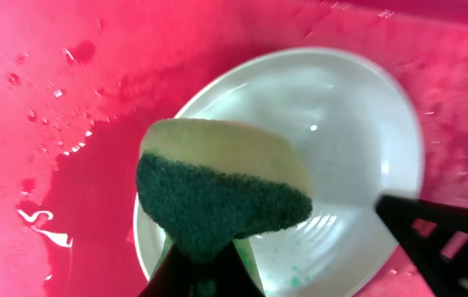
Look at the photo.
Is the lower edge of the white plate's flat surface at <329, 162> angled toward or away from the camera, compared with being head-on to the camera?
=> away
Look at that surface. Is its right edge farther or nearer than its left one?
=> farther
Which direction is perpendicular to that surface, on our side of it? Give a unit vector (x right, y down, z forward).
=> (0.32, 0.31, -0.89)
